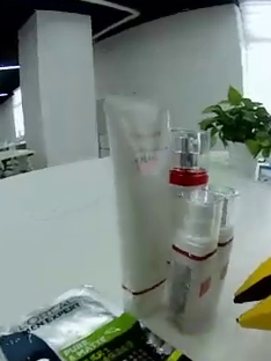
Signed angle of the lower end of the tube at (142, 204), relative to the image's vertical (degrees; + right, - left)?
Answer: 4
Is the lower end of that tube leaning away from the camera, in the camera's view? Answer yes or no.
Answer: Yes
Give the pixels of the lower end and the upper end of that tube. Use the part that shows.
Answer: (146, 316) and (132, 94)
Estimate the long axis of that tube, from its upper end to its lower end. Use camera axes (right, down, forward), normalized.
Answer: (0.07, 0.98, 0.21)
